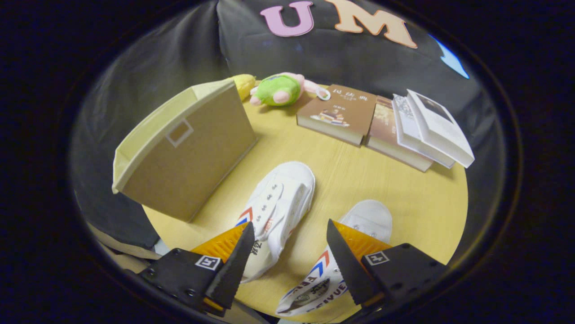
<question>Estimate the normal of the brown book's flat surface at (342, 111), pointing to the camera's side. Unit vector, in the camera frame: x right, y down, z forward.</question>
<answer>x=-0.12, y=-0.58, z=-0.80</answer>
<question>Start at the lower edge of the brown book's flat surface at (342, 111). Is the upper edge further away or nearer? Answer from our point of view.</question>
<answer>further away</answer>
